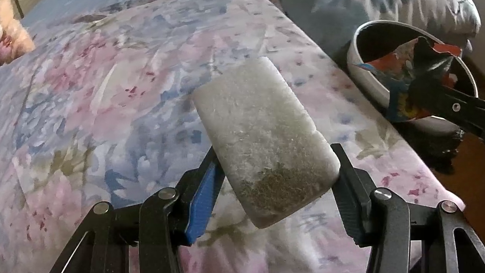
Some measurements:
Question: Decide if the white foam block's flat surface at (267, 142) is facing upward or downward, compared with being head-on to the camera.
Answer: up

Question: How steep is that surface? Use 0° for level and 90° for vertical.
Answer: 12°

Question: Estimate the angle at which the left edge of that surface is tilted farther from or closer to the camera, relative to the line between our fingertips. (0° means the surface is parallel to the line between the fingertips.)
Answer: 4° farther

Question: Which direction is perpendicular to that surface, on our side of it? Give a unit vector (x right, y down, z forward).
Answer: (-0.17, -0.36, -0.92)

